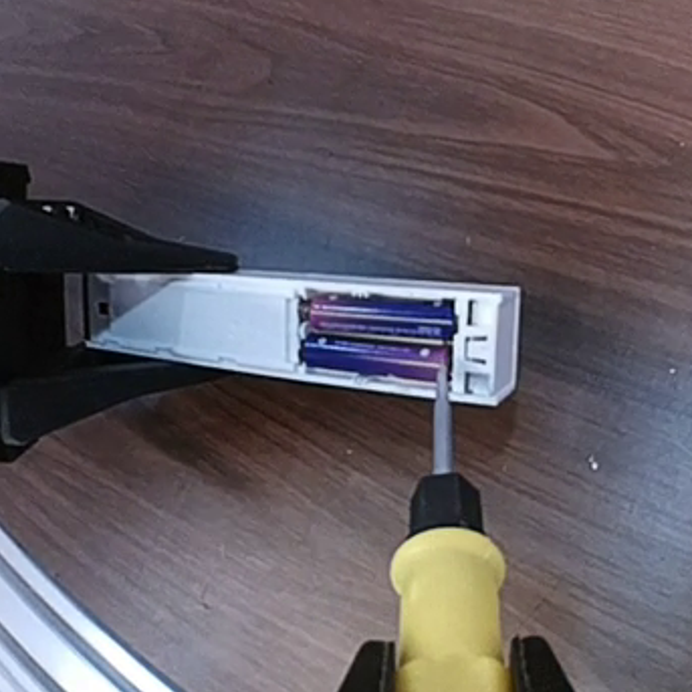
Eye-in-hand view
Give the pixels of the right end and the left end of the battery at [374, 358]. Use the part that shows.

[448, 365] and [301, 350]

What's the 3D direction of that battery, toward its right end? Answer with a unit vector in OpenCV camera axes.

x=0.90, y=0.08, z=-0.44

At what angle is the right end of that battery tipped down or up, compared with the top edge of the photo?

Down by 6°

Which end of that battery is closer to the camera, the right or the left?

Right

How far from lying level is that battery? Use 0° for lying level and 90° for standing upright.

2°

